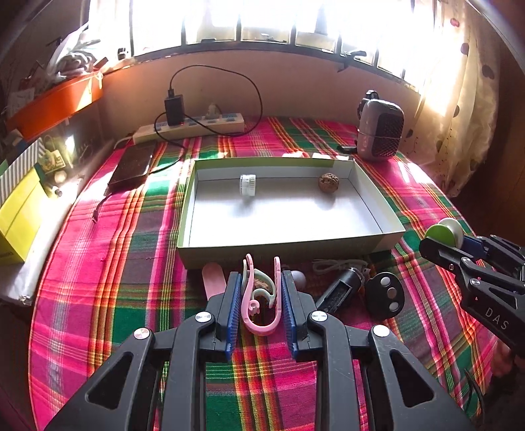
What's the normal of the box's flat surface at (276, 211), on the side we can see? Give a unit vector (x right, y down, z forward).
[0.07, -0.69, -0.72]

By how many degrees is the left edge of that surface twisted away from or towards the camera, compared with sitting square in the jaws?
towards by 2 deg

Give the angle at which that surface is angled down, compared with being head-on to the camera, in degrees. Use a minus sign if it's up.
-46

